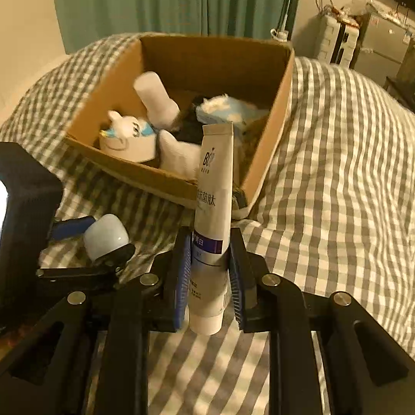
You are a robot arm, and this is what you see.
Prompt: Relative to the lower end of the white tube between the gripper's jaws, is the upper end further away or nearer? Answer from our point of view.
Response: nearer

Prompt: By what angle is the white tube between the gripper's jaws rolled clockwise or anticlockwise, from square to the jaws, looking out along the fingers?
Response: 3° clockwise

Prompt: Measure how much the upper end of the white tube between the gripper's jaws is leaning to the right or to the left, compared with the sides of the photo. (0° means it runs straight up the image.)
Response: 4° right

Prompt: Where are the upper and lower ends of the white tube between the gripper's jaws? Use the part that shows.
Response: column 219, row 122 and column 205, row 335

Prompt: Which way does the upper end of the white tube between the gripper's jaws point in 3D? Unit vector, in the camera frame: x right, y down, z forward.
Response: (0.06, -0.98, -0.19)

